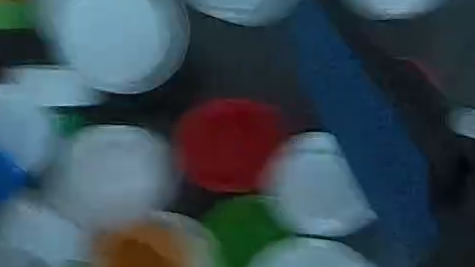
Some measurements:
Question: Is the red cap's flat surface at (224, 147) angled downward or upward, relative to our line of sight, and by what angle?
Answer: Up by 6 degrees

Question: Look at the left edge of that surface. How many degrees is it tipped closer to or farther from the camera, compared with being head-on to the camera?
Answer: Farther by 7 degrees

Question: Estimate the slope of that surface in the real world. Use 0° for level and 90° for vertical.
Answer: 4 degrees

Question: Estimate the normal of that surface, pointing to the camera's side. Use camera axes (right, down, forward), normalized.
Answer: [-0.11, -0.12, -0.99]

